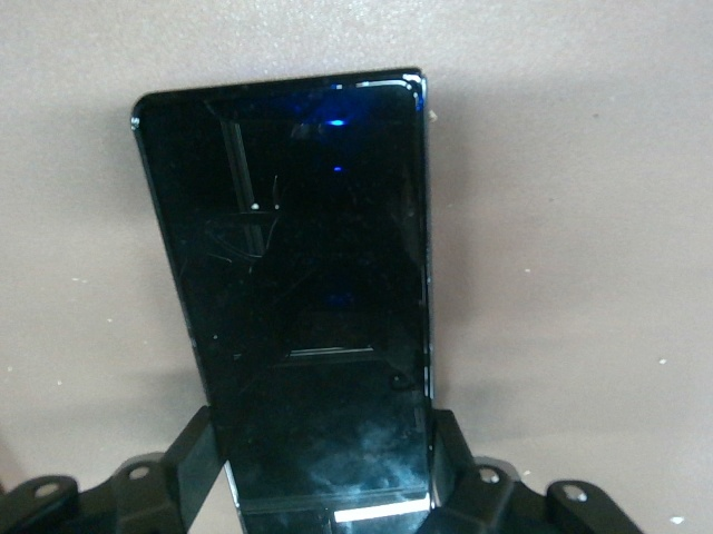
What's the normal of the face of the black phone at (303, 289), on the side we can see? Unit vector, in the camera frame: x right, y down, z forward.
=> [-0.01, 0.38, -0.93]
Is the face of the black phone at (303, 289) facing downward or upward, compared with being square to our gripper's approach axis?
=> down
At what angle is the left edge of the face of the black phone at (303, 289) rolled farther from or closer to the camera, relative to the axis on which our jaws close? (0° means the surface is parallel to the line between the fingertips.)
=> farther by 1 degree
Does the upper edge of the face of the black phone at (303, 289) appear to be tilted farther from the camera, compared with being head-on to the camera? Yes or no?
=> no
